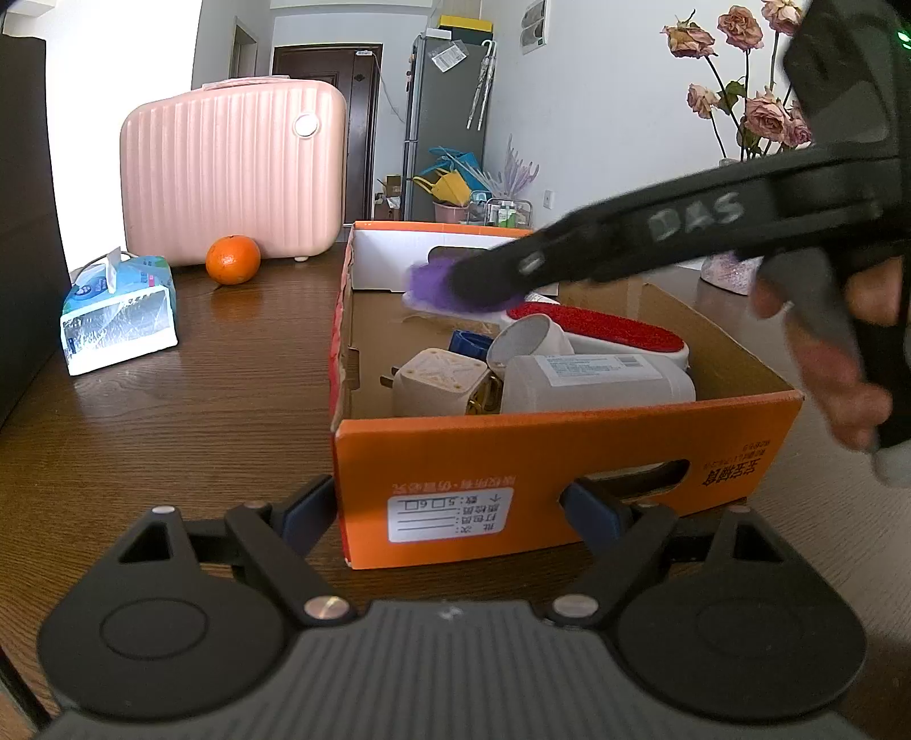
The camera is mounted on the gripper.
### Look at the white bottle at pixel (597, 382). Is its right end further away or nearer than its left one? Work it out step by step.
Ends: right (694, 377); left (499, 387)
Axis, left to right (right, down, forward): (0.99, -0.04, 0.15)
Result: Further away.

